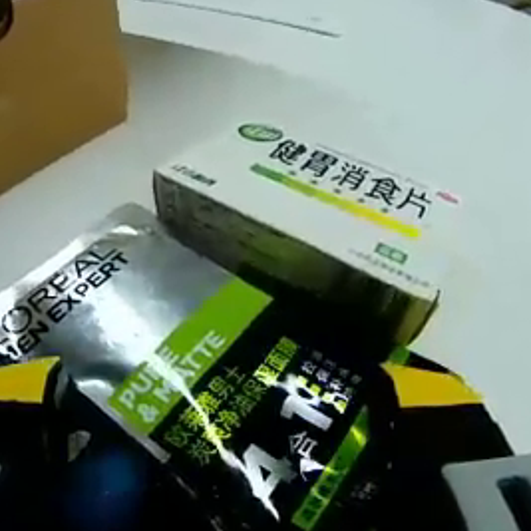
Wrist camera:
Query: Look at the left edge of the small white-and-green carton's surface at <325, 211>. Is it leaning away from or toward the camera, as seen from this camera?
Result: Toward the camera.
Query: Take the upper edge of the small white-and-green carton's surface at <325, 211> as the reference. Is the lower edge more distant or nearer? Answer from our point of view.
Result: Nearer.
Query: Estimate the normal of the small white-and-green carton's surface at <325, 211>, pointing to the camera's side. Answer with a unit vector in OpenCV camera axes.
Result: x=0.08, y=-0.65, z=-0.75
